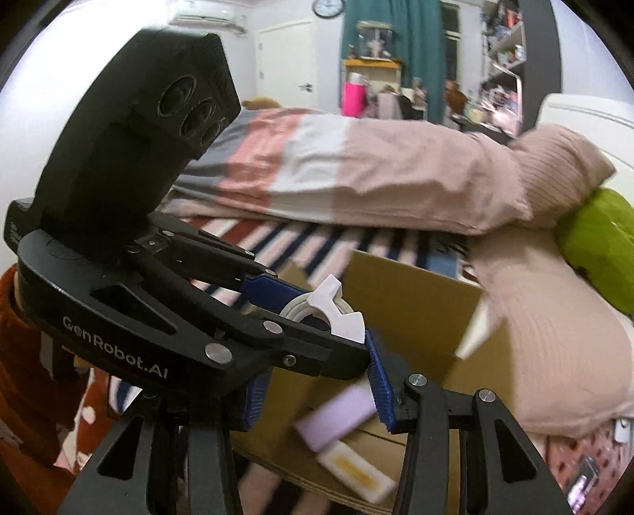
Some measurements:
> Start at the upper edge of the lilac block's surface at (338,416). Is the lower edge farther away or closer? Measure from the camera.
closer
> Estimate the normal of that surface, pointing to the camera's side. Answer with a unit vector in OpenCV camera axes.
[-0.05, -0.83, -0.55]
